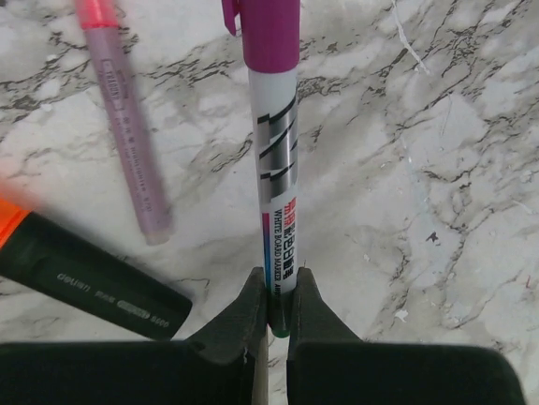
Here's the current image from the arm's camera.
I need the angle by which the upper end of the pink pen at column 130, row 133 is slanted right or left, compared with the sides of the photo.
left by 17 degrees
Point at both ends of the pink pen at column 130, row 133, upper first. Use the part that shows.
column 90, row 0 and column 163, row 242
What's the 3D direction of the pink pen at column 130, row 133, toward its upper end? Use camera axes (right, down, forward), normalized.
[-0.17, -0.95, -0.28]
